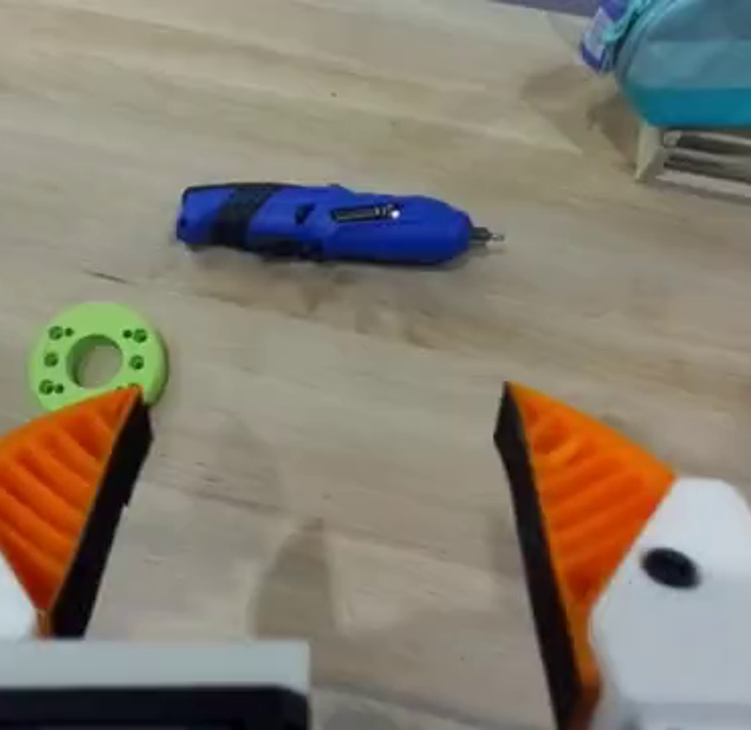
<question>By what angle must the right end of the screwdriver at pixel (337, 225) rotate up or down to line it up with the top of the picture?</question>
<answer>turn it up by 5 degrees</answer>
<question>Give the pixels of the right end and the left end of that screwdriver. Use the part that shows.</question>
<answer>(500, 238) and (177, 212)</answer>
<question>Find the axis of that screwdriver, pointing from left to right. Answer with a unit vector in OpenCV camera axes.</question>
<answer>[0.99, 0.11, -0.05]</answer>
